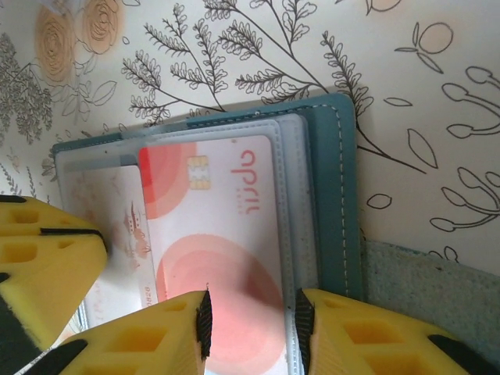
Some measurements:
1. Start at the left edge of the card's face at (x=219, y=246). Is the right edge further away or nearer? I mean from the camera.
nearer
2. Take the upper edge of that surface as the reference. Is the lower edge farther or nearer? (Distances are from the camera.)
farther
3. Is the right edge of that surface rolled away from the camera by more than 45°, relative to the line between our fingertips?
no
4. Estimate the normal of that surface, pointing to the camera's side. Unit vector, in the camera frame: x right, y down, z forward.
(-0.48, 0.16, -0.86)
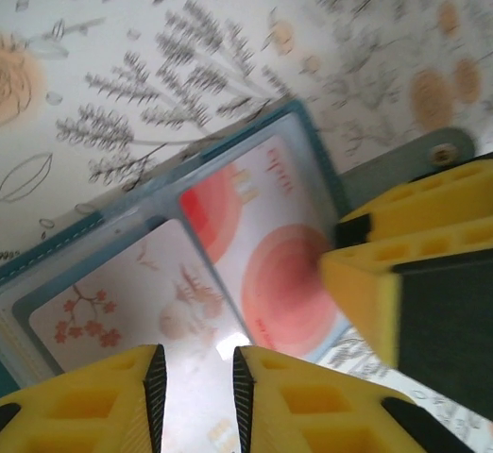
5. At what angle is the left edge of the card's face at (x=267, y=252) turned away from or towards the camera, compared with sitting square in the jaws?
towards by 29°
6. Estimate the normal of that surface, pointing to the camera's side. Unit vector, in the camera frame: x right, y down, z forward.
(0.59, -0.07, -0.80)
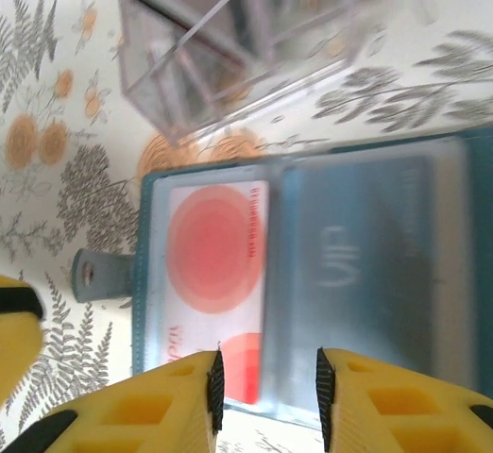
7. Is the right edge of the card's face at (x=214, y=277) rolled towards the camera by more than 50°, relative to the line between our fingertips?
no
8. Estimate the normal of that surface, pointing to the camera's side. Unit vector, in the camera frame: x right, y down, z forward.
(-0.58, -0.08, -0.81)
